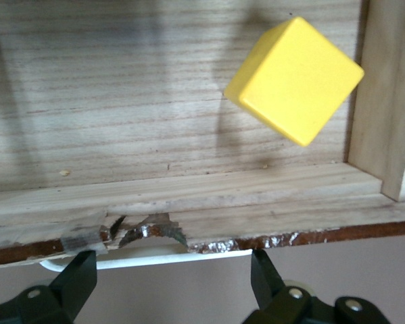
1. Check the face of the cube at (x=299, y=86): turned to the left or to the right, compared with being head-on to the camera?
right
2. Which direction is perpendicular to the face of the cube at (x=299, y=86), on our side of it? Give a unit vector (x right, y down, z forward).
x=0.11, y=0.29, z=-0.95
